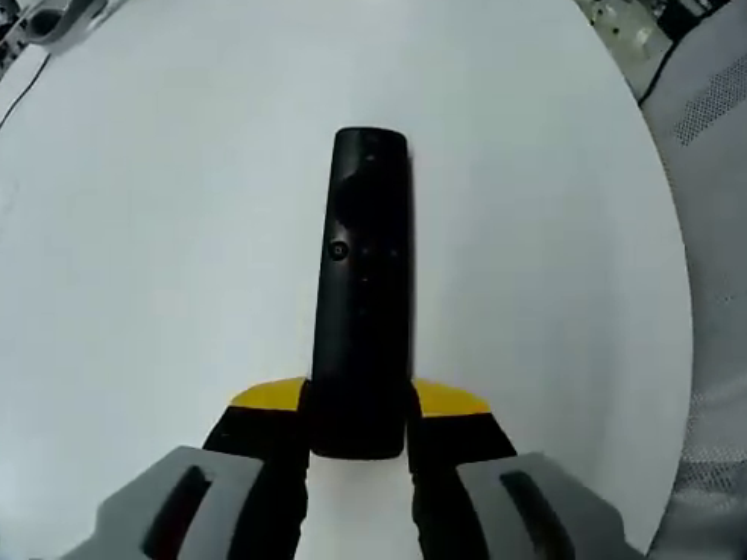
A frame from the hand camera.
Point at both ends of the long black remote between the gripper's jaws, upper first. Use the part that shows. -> 374,128 and 353,459
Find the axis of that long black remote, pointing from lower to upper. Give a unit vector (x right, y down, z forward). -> [0.05, -0.96, 0.26]
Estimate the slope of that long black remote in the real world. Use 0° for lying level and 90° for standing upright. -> 1°
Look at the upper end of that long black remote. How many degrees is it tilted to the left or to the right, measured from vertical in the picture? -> To the right by 4°
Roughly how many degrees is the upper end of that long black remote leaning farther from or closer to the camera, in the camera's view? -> Farther from the camera by 16°
